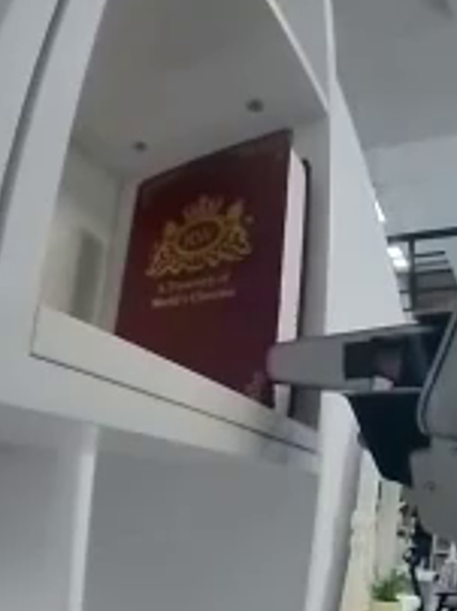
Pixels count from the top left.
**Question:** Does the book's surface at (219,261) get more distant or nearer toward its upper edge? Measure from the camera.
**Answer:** more distant

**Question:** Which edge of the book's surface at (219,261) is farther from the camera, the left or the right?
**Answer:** the left edge

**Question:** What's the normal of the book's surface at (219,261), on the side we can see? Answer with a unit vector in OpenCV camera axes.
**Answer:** (-0.48, -0.39, -0.78)

